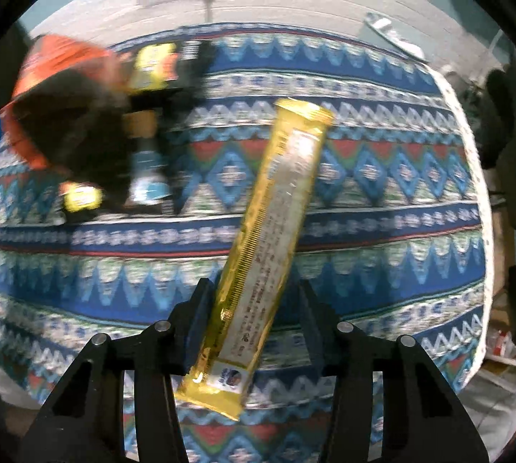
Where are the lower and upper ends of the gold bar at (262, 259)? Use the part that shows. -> (211, 413) and (307, 101)
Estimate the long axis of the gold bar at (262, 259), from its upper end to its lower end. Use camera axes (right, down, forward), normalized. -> (-0.29, 0.94, -0.17)
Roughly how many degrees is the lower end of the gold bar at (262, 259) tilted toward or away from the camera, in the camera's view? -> 6 degrees toward.
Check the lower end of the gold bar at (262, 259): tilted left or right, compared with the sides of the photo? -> Left.
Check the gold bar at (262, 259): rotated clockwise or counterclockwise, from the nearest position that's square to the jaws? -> Clockwise.
